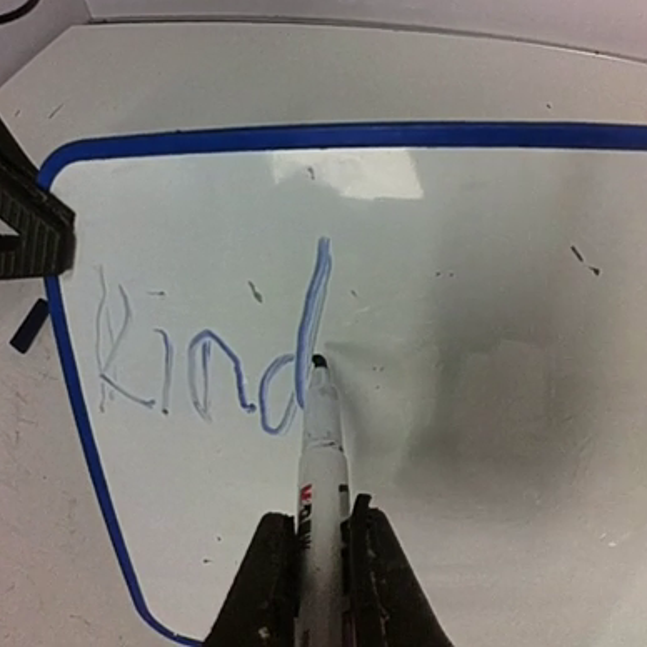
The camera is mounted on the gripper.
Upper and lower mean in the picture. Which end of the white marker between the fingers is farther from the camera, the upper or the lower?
the upper end

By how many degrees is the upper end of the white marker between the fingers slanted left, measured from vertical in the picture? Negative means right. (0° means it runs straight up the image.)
0

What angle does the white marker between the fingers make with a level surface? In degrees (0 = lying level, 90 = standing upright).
31 deg

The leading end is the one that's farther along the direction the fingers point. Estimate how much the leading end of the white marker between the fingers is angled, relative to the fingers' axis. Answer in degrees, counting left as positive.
-1

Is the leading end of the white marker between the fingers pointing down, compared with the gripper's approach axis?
yes

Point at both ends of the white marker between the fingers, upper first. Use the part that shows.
323,356 and 321,646

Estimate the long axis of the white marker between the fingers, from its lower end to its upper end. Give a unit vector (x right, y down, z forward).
x=0.00, y=-0.43, z=0.90

